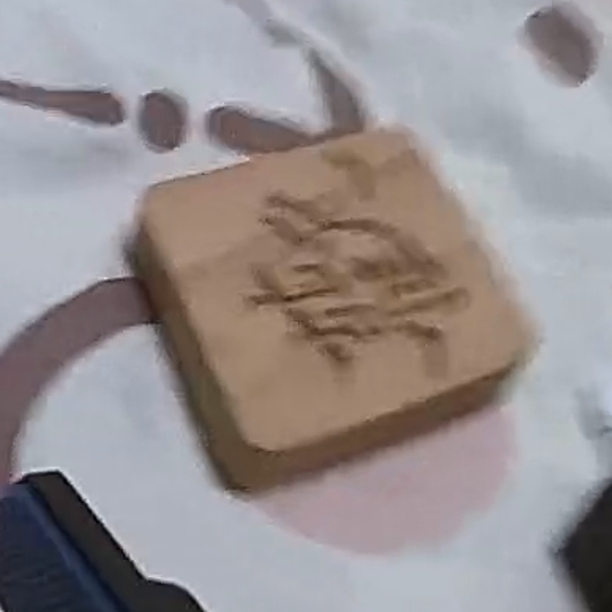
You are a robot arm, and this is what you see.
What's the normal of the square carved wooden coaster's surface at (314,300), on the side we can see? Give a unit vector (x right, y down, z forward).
(0.29, -0.57, -0.77)

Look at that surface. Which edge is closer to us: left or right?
Left.

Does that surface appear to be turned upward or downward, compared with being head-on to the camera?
Up.

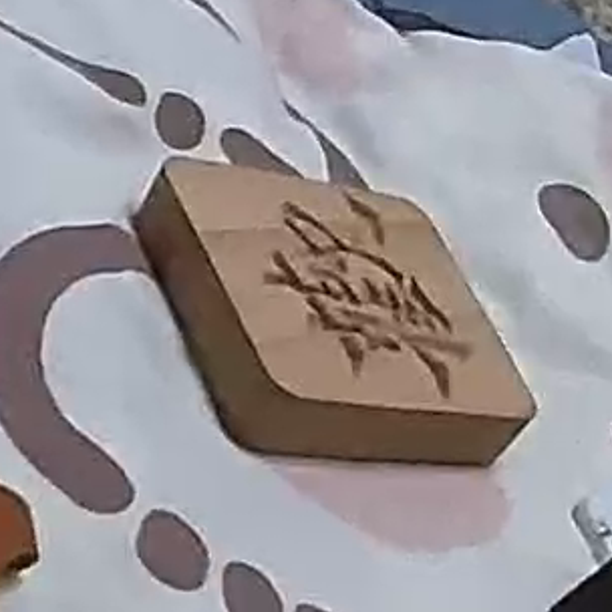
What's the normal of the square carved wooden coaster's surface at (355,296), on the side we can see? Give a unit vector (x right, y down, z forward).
(0.50, -0.69, -0.53)

